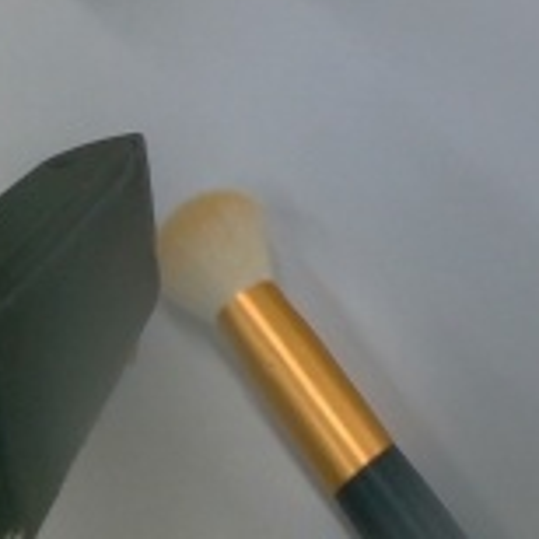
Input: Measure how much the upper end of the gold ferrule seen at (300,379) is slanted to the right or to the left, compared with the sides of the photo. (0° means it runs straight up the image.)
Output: 35° left
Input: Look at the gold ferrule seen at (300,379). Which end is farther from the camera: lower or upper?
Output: Upper
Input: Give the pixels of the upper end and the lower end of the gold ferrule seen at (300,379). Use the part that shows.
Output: (239,294) and (363,469)
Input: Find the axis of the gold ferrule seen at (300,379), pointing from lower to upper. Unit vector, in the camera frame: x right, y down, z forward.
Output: x=-0.57, y=-0.77, z=0.30
